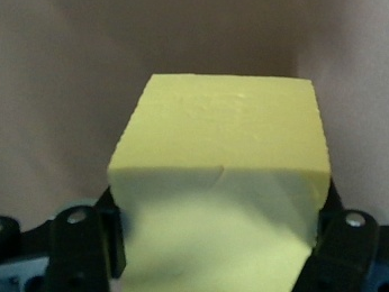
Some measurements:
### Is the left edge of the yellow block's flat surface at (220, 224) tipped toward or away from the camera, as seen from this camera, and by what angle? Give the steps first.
Normal (right, down, forward): (-0.13, 0.51, -0.85)
Result: Away by 5°.

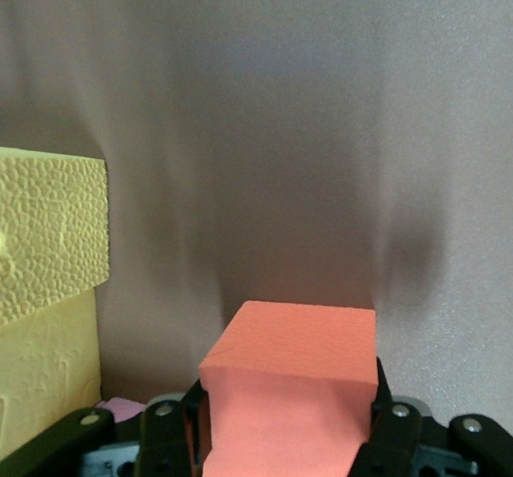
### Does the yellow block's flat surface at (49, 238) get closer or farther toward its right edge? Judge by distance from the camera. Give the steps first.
Normal (right, down, forward): (0.95, 0.11, -0.29)
Result: Farther.

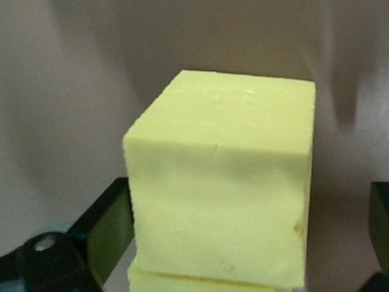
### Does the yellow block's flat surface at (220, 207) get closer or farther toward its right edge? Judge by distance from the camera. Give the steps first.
Normal (right, down, forward): (-0.31, 0.52, -0.80)
Result: Closer.

